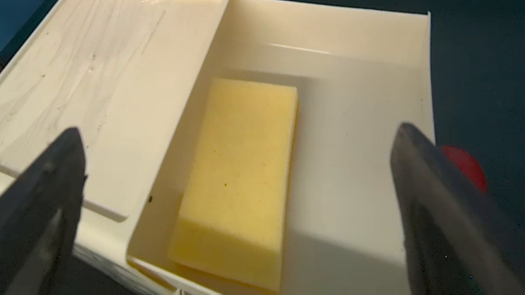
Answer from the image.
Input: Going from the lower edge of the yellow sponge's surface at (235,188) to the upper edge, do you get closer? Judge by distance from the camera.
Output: no
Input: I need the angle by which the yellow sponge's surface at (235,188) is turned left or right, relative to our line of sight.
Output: 7° left
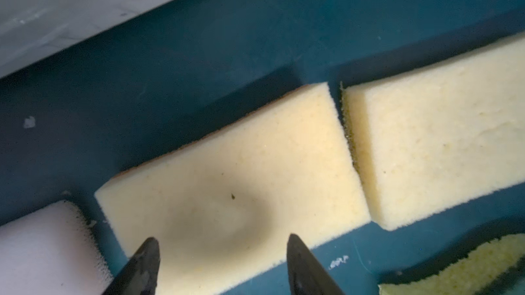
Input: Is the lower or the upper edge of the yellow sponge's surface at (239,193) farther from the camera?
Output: the lower edge
